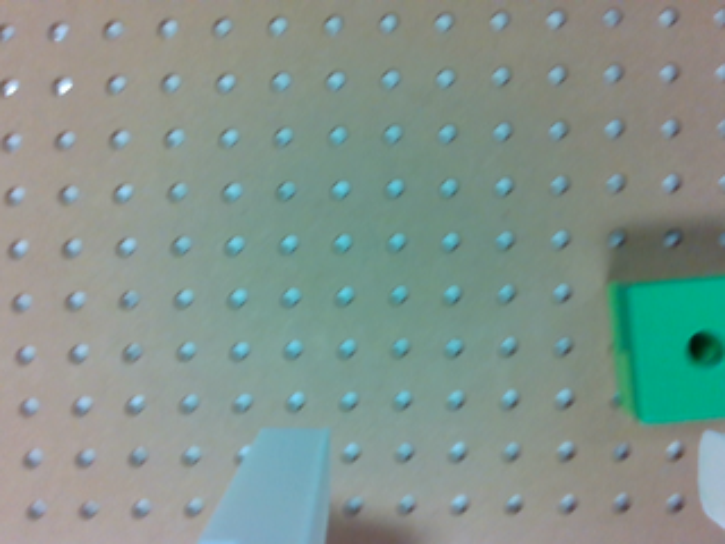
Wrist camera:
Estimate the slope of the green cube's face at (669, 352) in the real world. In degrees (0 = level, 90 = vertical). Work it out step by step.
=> Normal (right, down, forward): [-0.09, 0.04, -1.00]
Up: [-0.02, 0.06, -1.00]
Result: 4°
